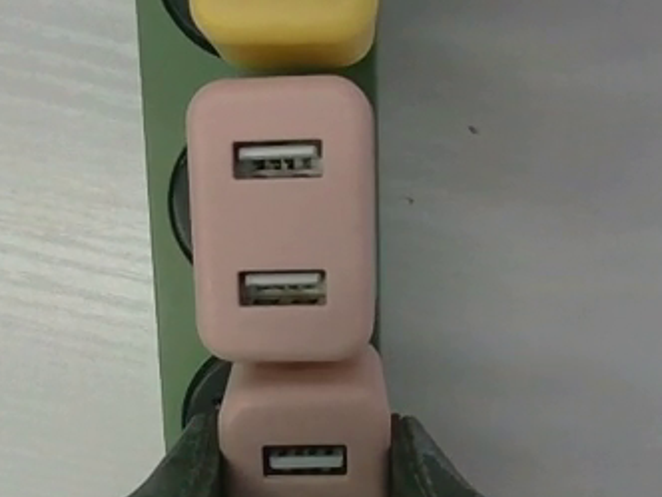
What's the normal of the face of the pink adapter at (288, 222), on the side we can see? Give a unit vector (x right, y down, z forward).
[0.01, 0.10, -0.99]
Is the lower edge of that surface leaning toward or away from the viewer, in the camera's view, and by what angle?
4 deg away
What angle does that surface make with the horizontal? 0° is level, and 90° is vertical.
4 deg
